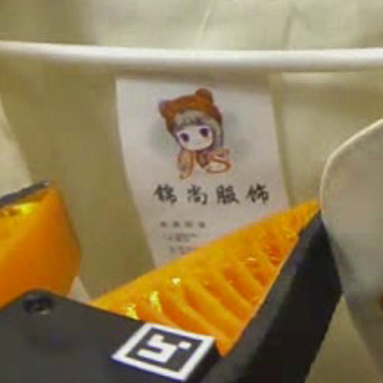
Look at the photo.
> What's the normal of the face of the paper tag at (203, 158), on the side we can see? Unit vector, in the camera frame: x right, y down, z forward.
x=-0.13, y=0.33, z=-0.94
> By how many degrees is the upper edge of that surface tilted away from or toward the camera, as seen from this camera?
16° toward
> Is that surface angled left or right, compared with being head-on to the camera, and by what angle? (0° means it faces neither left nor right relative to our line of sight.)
7° left
